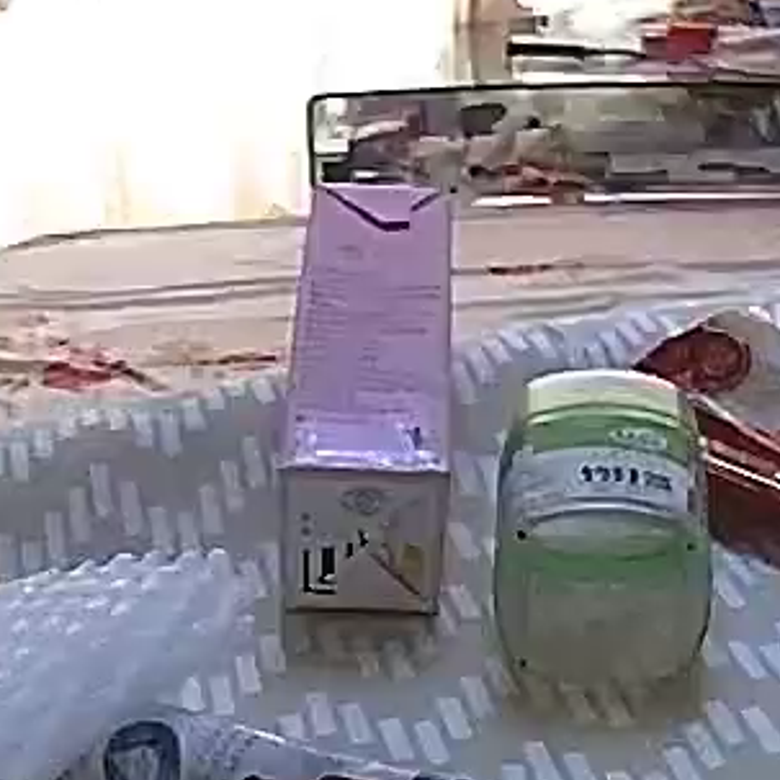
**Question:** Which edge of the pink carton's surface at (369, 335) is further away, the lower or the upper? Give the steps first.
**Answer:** Normal (right, down, forward): x=0.02, y=-0.78, z=-0.63
Result: upper

